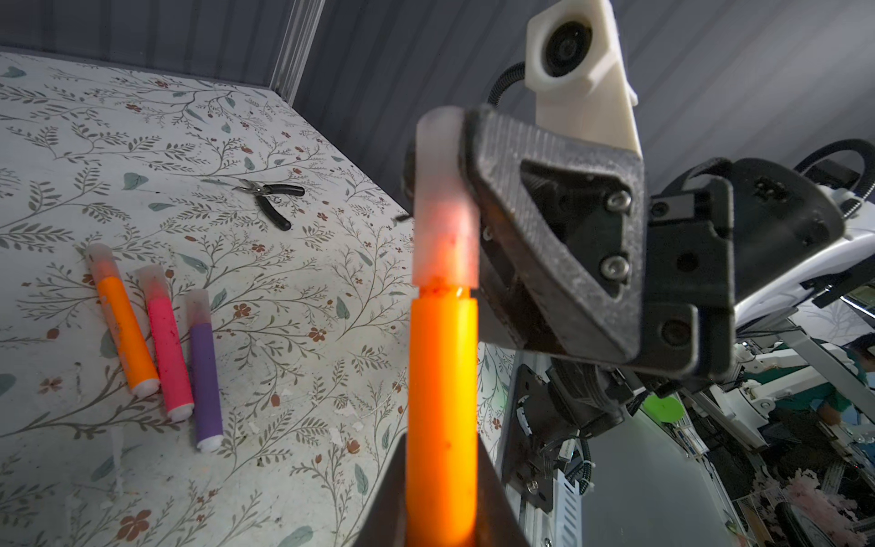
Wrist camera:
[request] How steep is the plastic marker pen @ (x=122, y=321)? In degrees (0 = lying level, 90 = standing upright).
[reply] 0°
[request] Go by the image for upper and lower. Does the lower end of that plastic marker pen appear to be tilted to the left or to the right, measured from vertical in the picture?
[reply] Right
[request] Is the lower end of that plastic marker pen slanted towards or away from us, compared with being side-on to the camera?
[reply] Towards
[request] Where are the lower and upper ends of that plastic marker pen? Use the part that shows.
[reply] (x=149, y=395) and (x=94, y=243)
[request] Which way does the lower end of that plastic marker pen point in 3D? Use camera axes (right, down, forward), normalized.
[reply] [0.61, 0.73, -0.30]
